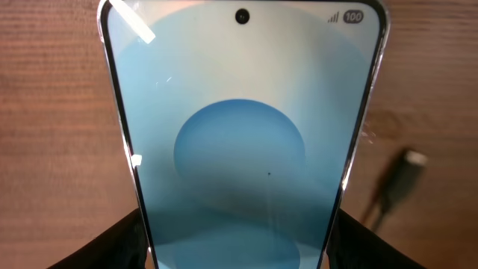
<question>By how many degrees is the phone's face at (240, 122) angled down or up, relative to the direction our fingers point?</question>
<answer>4° up</answer>
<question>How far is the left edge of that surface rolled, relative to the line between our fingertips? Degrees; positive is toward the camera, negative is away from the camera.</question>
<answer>-1</answer>
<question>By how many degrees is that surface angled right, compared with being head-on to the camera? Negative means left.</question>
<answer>-1</answer>
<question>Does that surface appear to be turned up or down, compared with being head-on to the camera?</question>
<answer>down</answer>
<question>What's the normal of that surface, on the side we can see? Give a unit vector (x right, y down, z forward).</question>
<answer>[-0.02, 0.38, -0.92]</answer>
